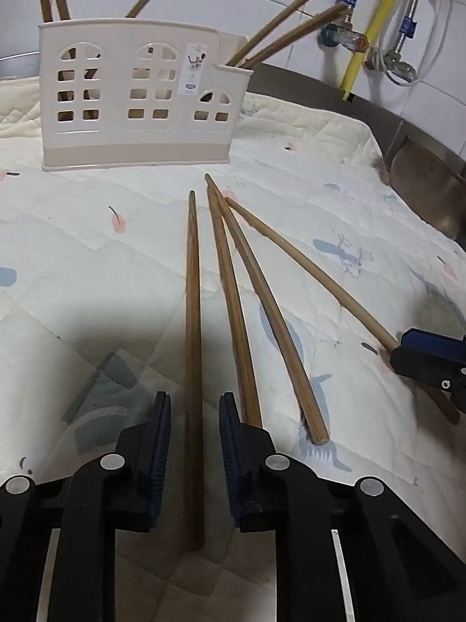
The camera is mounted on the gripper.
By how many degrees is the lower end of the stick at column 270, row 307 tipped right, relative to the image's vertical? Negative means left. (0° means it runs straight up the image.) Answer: 23
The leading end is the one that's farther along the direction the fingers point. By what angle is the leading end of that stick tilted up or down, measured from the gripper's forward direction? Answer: Up by 38 deg.
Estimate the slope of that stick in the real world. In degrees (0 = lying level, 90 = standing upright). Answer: 1 deg.
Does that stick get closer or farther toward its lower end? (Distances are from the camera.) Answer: Closer.
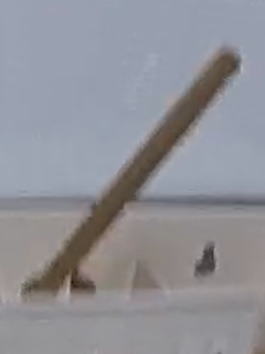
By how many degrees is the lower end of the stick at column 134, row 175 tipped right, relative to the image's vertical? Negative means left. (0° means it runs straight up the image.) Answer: -39
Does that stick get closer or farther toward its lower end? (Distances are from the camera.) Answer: Farther.
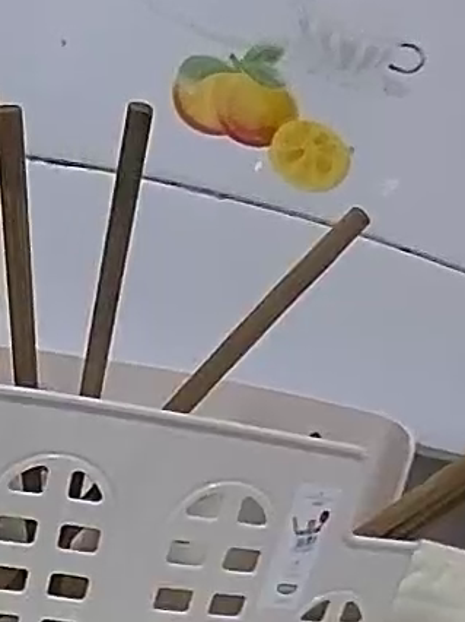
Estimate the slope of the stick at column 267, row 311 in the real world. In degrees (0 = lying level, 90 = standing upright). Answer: 62 deg.
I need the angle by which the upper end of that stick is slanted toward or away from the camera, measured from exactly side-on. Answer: Toward the camera by 2 deg.
